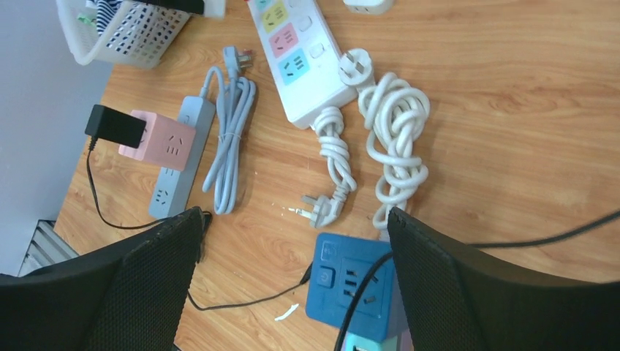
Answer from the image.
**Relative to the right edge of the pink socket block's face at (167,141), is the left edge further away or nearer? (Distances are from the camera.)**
Nearer

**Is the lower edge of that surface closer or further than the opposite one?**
Further

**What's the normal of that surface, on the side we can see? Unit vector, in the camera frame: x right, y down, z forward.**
(0.82, 0.21, -0.53)

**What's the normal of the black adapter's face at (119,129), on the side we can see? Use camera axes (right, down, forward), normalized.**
(0.81, 0.26, -0.52)

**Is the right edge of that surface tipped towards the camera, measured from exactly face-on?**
No

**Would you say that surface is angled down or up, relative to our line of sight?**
Down

